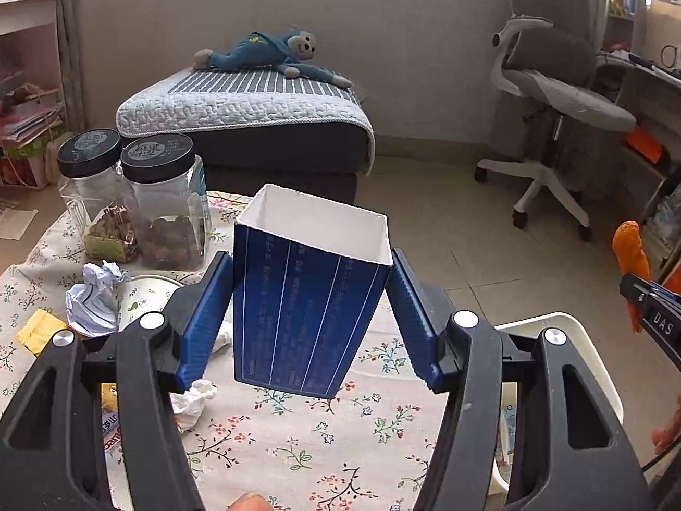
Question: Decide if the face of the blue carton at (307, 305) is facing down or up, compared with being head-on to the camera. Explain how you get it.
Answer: Normal (right, down, forward): (0.01, 0.62, -0.78)
Result: down

